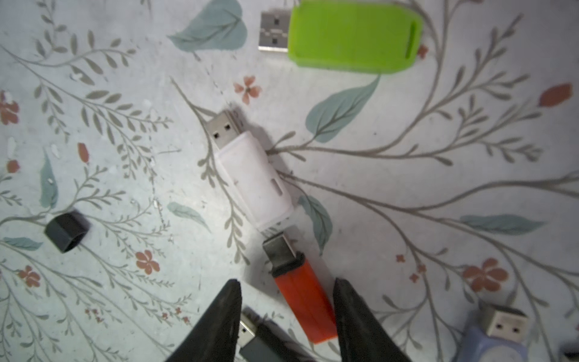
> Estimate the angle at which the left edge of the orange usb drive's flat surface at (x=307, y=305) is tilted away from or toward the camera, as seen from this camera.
1 deg away from the camera
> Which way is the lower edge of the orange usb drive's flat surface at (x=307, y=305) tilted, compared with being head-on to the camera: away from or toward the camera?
away from the camera
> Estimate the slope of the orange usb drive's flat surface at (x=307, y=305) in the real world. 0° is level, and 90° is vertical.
4 deg
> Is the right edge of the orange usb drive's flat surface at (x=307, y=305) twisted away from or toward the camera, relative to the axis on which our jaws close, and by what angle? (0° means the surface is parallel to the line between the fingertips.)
5 deg toward the camera
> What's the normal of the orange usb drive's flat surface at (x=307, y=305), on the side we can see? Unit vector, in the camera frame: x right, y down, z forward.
[-0.08, 0.23, -0.97]
